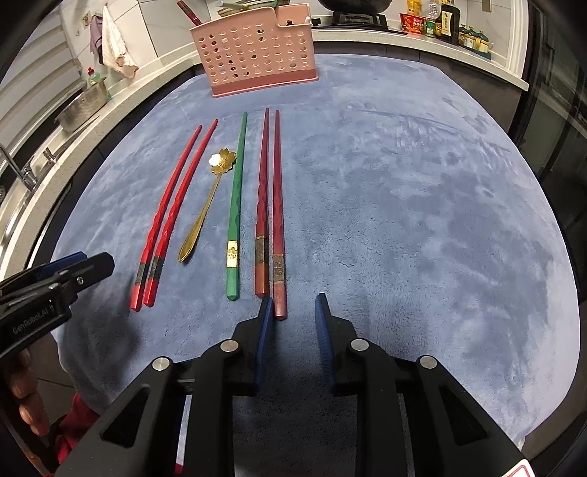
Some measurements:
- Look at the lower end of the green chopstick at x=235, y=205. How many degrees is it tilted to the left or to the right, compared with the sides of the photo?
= 4 deg left
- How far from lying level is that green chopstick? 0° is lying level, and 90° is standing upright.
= 1 deg
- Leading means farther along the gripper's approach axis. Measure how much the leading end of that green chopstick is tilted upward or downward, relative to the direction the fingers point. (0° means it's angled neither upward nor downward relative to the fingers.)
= 43 deg up
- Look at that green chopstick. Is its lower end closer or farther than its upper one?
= closer
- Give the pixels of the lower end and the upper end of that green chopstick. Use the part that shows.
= x=232, y=300 and x=246, y=112
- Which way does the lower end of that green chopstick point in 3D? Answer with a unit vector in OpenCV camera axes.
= x=0.11, y=0.82, z=-0.56
